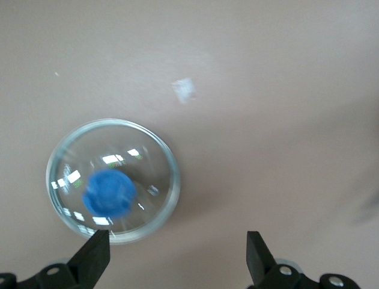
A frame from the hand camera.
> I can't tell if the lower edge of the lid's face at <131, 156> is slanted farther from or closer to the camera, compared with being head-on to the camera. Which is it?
farther from the camera
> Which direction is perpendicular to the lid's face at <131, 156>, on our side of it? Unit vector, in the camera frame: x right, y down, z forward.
x=0.13, y=0.17, z=-0.98
